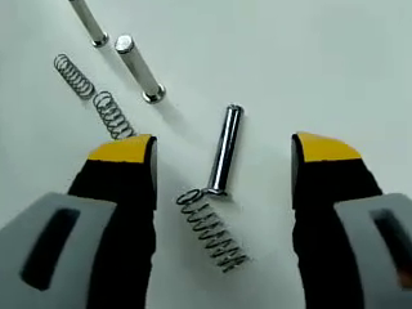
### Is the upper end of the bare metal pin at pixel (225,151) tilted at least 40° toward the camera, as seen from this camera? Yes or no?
No

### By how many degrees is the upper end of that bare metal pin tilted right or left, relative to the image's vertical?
13° right

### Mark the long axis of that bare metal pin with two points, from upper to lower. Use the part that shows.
(235,104) and (214,196)

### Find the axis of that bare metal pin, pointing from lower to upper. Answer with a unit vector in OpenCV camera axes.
(0.24, -0.94, 0.25)

